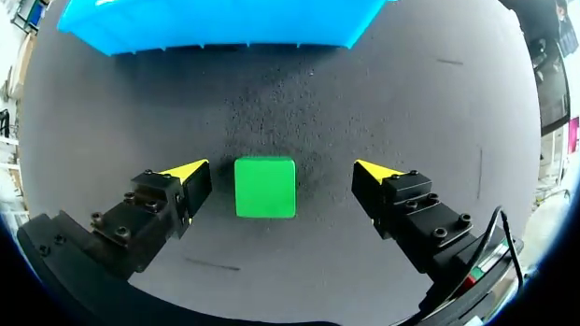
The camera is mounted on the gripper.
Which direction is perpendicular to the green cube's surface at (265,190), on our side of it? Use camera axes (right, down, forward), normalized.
[0.10, 0.10, -0.99]
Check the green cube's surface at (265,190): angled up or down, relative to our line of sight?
Down
